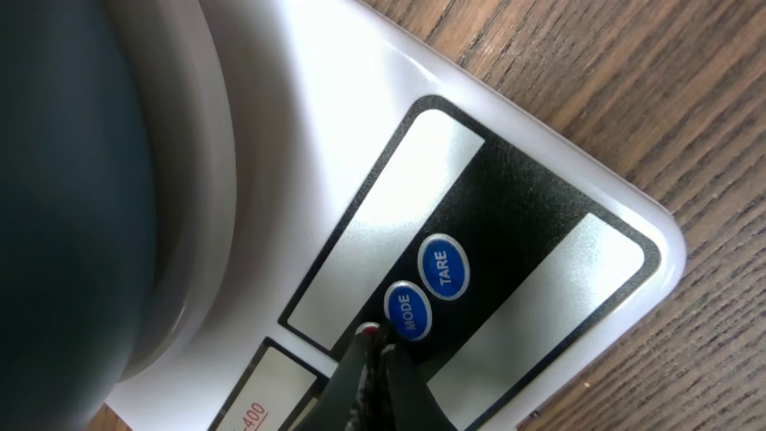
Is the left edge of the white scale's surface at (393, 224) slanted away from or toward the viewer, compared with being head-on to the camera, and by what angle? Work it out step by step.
Normal (right, down, forward): [-0.27, 0.27, -0.92]
Result: 15 degrees away
